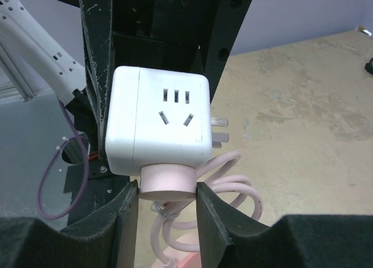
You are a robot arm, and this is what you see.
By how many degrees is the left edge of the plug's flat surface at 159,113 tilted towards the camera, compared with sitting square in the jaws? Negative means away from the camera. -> 10
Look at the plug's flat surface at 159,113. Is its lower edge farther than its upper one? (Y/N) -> N
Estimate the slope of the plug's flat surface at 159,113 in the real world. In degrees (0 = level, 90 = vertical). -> 29 degrees.
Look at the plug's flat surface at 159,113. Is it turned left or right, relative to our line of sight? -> Right.
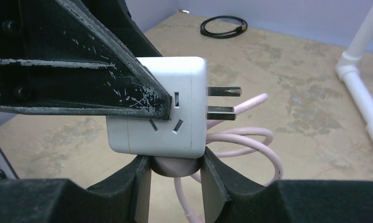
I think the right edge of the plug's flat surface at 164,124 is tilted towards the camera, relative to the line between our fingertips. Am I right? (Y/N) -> Y
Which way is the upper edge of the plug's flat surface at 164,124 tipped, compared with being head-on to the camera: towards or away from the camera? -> Towards the camera.
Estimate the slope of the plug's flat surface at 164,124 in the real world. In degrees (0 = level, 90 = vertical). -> 54 degrees.
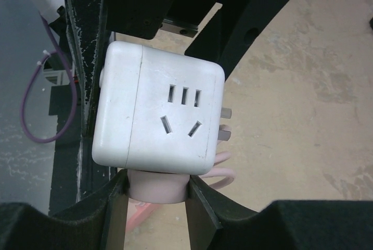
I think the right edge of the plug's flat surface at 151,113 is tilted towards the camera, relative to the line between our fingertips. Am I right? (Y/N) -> N
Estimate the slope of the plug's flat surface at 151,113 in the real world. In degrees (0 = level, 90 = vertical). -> 26 degrees.
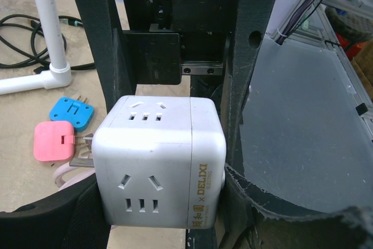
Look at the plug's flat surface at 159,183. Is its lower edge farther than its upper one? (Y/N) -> Y
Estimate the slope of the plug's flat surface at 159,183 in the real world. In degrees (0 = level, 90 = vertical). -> 61 degrees.
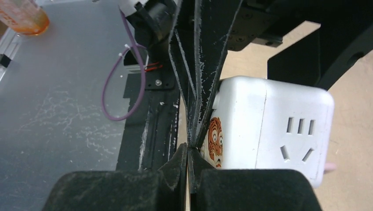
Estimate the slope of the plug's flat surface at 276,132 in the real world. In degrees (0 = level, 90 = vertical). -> 35 degrees.
